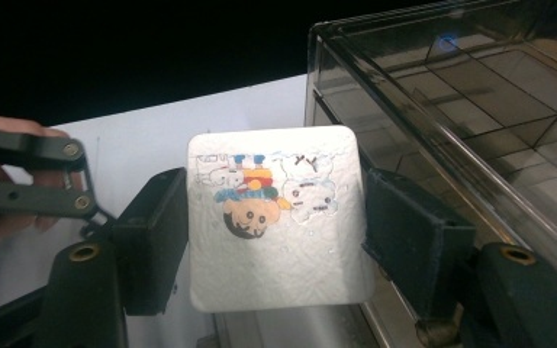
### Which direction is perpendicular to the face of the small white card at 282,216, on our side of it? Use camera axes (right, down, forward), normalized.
x=0.12, y=-0.17, z=-0.98

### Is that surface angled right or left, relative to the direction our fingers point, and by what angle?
Right by 1°

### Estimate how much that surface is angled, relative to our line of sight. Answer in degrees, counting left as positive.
-8

